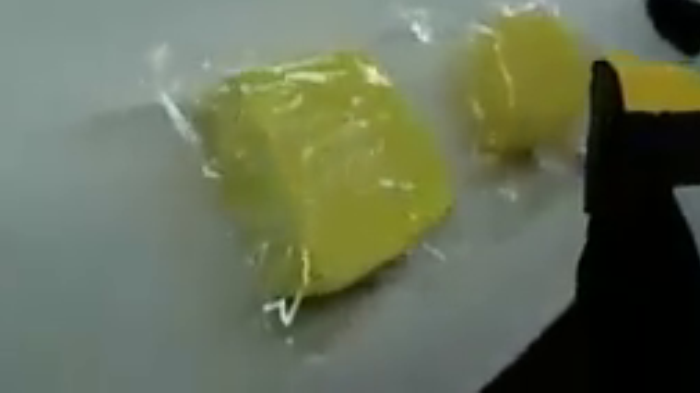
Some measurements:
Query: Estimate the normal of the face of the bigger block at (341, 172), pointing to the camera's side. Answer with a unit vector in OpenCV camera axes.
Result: (0.55, -0.20, -0.81)
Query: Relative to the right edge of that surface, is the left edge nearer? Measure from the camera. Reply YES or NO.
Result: YES
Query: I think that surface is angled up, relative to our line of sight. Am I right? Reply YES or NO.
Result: YES
